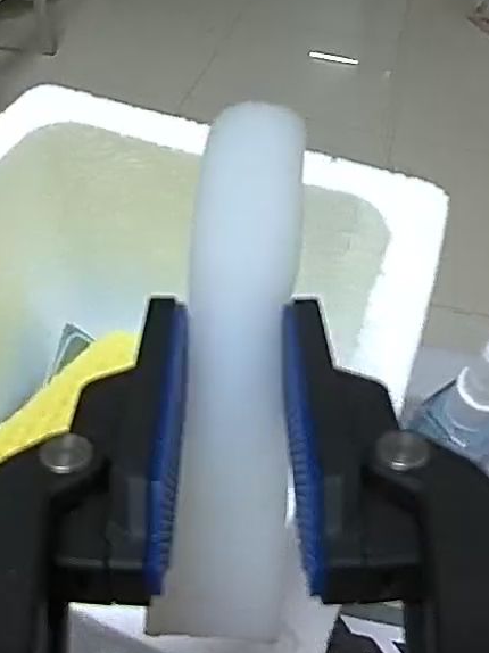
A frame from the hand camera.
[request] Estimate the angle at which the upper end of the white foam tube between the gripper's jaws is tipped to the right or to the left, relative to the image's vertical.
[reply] To the right by 3 degrees.
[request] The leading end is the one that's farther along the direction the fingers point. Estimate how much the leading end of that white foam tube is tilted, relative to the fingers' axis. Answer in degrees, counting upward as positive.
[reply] 42
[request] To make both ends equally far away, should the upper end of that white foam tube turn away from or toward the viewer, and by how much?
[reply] Turn it toward the viewer by 16 degrees.
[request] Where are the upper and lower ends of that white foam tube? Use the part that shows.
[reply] (251, 102) and (224, 640)
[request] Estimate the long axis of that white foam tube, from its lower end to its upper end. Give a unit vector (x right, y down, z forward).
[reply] (0.04, -0.95, 0.30)
